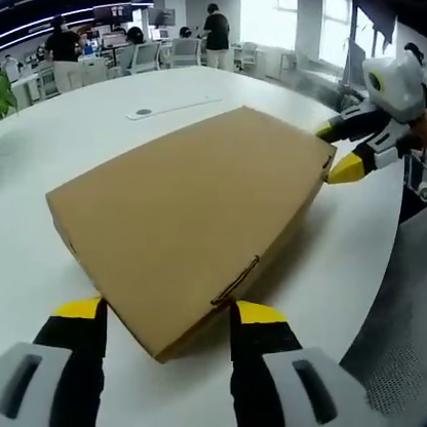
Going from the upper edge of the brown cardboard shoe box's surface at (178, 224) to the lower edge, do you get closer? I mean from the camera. Yes.
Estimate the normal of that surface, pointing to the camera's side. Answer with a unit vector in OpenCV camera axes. [0.12, -0.66, -0.74]
